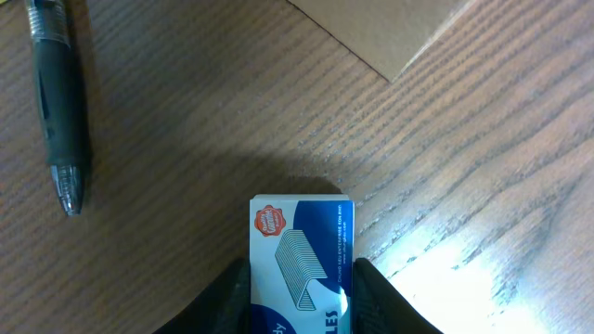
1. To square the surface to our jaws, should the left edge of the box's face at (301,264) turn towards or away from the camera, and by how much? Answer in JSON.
{"turn": "towards", "degrees": 3}
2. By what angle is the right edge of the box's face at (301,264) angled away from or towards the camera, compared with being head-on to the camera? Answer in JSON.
{"direction": "towards", "degrees": 2}
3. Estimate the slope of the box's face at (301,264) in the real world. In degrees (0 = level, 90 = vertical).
1°
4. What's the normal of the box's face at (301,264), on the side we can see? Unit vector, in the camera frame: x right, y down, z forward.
[-0.05, -0.06, -1.00]
